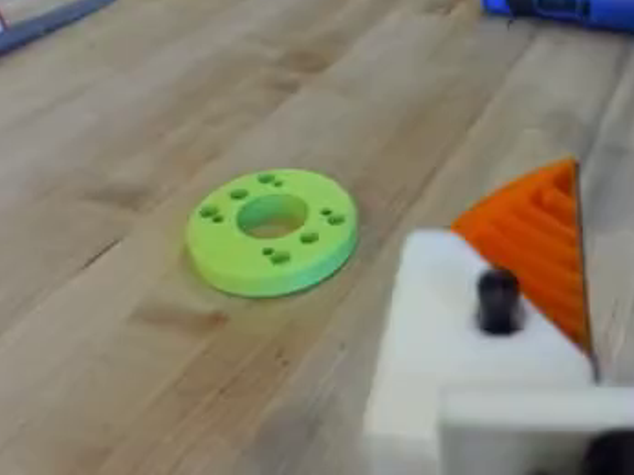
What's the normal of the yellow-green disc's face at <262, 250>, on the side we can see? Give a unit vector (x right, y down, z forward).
(-0.12, -0.71, -0.69)
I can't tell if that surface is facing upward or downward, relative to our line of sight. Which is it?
up
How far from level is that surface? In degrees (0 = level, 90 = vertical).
1 degree
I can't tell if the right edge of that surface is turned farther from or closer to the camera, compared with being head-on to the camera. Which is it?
closer
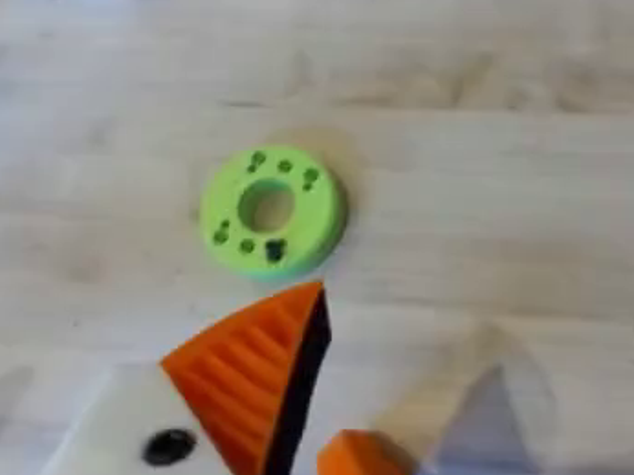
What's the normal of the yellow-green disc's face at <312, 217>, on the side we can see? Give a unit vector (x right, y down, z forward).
(-0.34, -0.33, -0.88)
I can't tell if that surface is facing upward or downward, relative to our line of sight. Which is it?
up
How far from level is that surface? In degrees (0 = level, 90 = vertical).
0 degrees
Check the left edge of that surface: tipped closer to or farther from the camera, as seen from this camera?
farther
